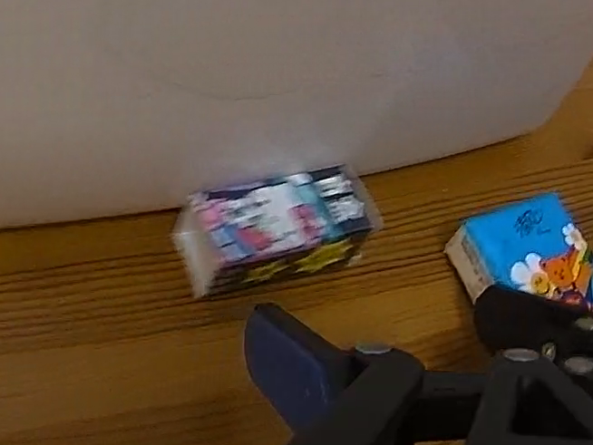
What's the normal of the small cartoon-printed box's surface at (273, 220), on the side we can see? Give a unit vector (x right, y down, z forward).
(0.29, -0.57, -0.76)
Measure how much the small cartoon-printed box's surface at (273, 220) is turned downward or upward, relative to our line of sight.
Up by 37°
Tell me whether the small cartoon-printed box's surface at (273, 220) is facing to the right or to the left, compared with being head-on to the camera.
Right
